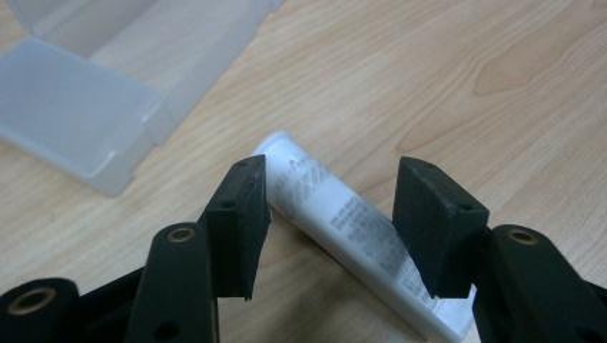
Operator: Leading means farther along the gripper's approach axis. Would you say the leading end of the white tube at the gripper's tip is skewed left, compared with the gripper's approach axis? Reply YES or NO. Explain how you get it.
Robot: Ends: left <261, 144>; right <459, 341>
Axis, right to left (right, down, forward): x=-0.69, y=-0.67, z=0.27
Fingers: x=0.00, y=-0.30, z=0.95
Result: YES
